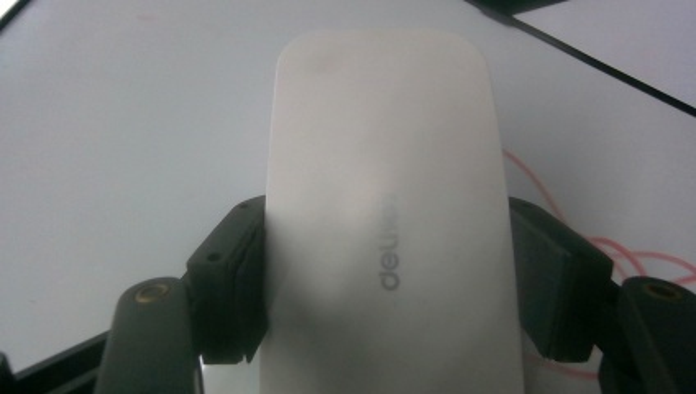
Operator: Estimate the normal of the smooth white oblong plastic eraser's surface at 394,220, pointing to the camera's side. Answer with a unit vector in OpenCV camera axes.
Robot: [-0.02, -0.26, -0.97]
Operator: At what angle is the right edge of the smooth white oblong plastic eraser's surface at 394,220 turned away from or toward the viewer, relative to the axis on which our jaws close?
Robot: toward by 1°
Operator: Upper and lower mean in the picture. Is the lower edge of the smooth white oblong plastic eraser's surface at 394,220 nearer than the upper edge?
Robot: yes
